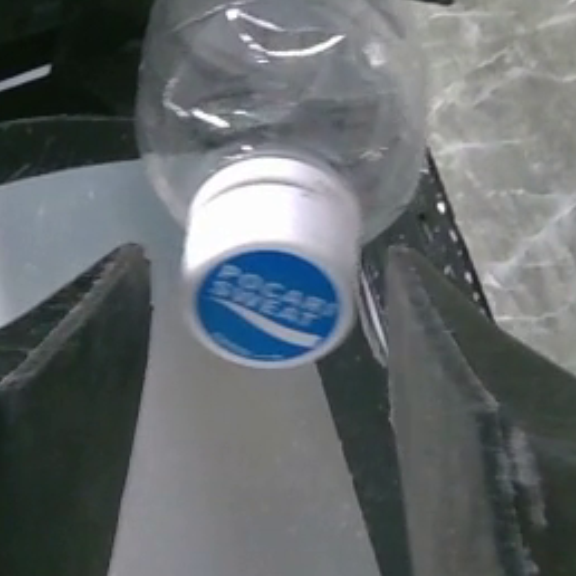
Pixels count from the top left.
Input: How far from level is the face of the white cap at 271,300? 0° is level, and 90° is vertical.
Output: 50°
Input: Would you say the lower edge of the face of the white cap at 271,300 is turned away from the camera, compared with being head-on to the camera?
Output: yep
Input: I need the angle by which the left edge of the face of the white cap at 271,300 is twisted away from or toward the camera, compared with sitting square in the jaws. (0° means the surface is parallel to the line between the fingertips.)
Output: 3° away
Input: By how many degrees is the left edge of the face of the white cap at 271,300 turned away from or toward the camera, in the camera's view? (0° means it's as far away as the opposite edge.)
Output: 6° away
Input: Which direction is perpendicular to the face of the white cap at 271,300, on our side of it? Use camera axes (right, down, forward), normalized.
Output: (-0.07, 0.56, -0.82)
